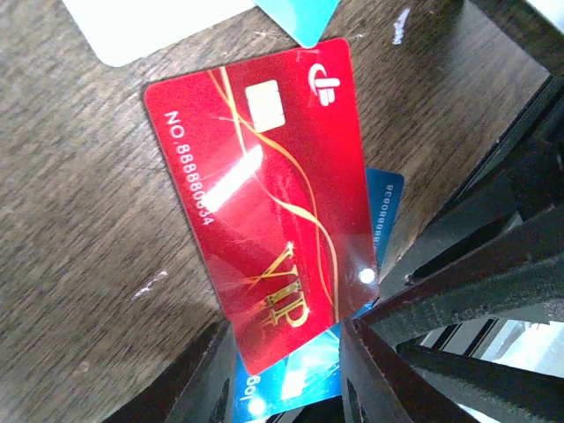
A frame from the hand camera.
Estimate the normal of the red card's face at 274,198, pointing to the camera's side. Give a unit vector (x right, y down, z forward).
(0.50, 0.26, -0.83)

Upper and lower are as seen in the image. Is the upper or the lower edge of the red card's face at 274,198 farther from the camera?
Lower

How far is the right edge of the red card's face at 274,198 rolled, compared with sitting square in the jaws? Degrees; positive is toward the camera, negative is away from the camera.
-31

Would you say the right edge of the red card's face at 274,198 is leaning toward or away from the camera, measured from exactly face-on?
Away

